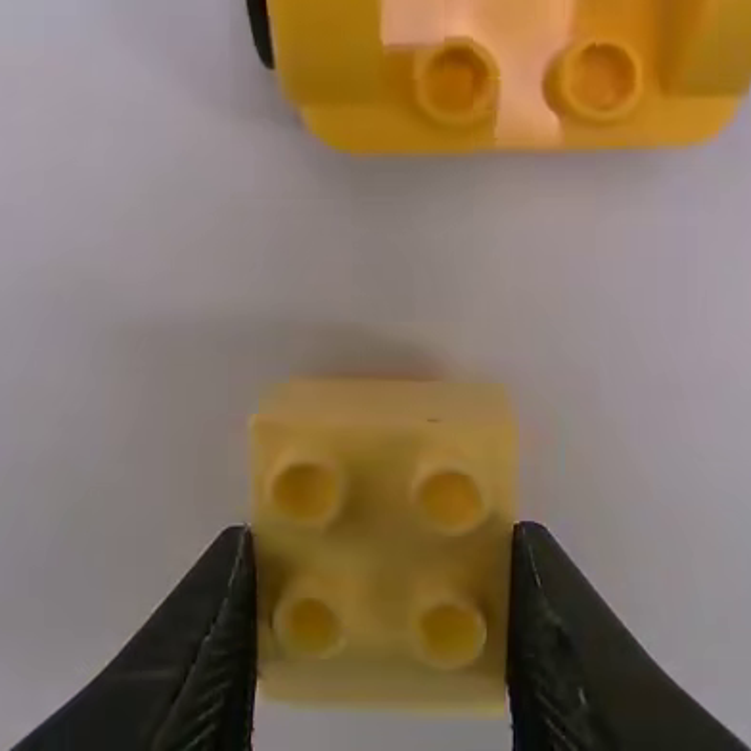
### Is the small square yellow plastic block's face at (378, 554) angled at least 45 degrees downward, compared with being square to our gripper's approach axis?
No.

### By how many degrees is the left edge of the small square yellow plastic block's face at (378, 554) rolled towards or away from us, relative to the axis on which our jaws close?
6 degrees away from us.

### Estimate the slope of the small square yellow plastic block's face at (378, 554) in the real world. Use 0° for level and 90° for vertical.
12 degrees.

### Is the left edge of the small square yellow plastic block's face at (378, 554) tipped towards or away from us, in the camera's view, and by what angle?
6 degrees away from us.

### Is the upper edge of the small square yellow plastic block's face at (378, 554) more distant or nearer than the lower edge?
Nearer.

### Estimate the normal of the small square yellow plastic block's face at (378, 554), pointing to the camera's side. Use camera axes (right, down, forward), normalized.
x=-0.09, y=0.14, z=-0.99

